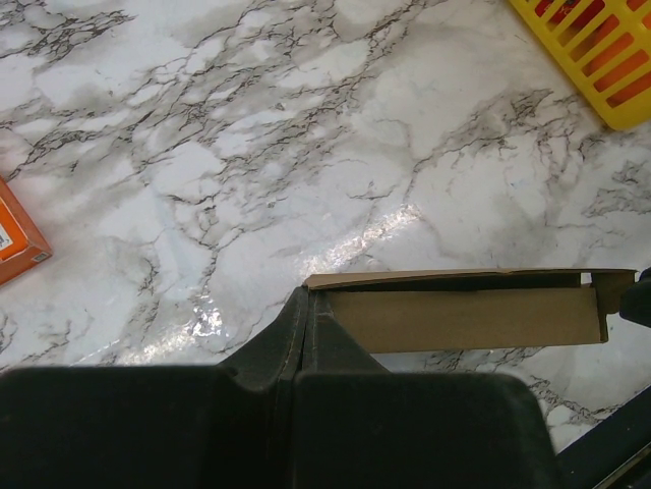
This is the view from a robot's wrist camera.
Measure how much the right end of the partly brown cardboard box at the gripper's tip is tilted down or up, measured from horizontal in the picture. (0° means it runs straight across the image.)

1 degree up.

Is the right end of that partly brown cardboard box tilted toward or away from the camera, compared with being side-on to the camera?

Away from the camera.

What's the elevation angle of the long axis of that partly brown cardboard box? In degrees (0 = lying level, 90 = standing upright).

2 degrees.

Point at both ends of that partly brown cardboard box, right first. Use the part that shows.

[639, 308] and [305, 312]

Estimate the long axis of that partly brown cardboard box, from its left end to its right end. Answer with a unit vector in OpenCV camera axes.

(0.99, 0.02, 0.17)

